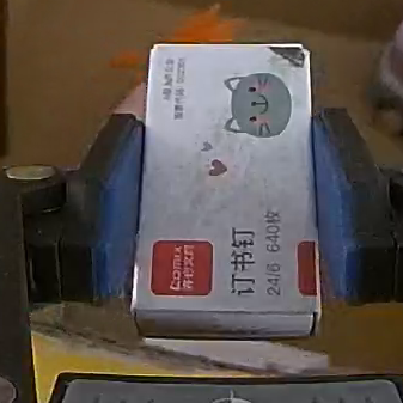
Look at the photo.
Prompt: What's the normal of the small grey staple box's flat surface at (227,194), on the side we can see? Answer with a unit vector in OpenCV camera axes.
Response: (-0.05, -0.38, -0.92)

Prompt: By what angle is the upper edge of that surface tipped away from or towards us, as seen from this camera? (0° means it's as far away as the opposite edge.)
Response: 23 degrees away from us

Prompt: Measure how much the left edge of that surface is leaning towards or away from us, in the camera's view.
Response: 1 degree away from us

